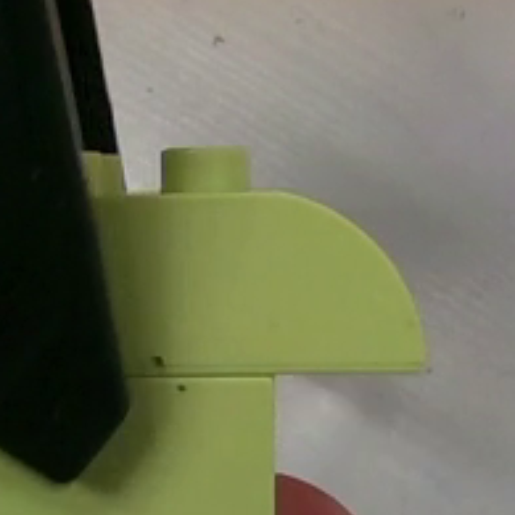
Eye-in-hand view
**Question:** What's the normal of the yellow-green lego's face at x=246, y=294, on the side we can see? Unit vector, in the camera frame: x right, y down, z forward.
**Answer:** [0.04, 0.07, -1.00]

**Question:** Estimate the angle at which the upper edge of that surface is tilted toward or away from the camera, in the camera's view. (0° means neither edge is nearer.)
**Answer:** toward the camera by 6°

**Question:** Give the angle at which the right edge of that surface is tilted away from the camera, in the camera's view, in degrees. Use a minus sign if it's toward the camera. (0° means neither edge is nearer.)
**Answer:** 2

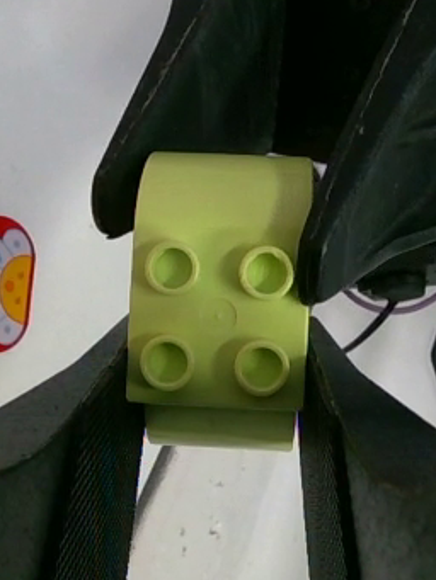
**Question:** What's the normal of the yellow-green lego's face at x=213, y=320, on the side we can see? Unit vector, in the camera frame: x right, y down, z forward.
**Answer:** [-0.07, 0.02, -1.00]

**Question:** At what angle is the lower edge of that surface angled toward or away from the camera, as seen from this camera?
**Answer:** away from the camera by 4°

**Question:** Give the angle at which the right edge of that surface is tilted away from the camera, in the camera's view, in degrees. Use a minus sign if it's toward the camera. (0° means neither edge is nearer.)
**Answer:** -4

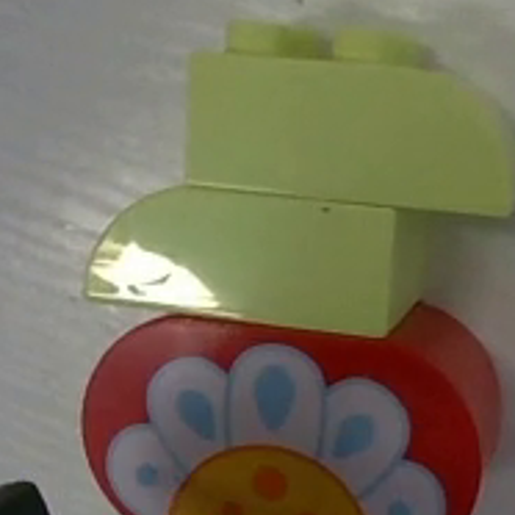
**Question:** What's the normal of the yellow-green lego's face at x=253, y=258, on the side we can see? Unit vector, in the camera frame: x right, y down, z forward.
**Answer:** [-0.31, 0.07, -0.95]

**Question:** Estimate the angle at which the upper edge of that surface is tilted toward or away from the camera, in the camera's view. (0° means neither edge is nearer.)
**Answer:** toward the camera by 4°

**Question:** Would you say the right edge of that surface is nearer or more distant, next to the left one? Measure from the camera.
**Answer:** nearer

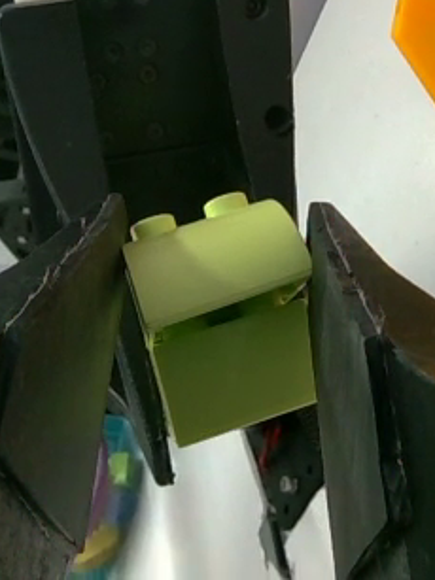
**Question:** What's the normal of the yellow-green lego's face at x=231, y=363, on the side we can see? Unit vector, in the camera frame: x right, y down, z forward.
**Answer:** [0.13, 0.51, -0.85]

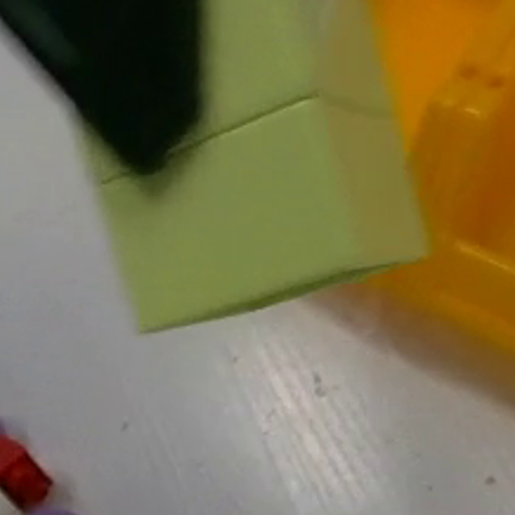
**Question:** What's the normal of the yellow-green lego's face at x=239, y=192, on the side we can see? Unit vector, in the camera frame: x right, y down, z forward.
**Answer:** [-0.37, -0.03, -0.93]

